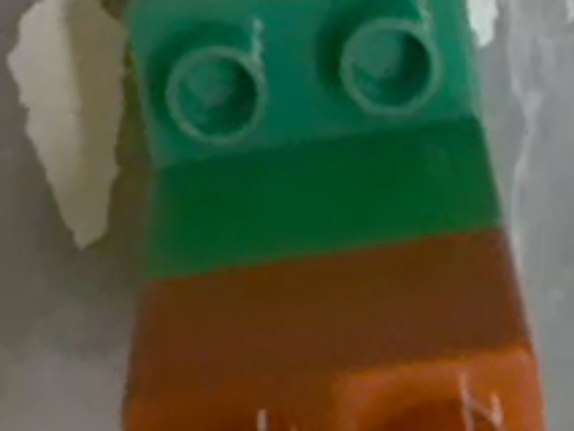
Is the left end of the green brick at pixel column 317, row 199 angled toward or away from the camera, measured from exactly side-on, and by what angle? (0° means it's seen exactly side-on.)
5° toward the camera
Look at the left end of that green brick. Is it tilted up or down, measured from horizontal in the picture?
down
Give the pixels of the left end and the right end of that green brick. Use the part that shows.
column 138, row 228 and column 495, row 170
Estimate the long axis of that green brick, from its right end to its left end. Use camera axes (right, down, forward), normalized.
(-0.99, 0.15, -0.07)
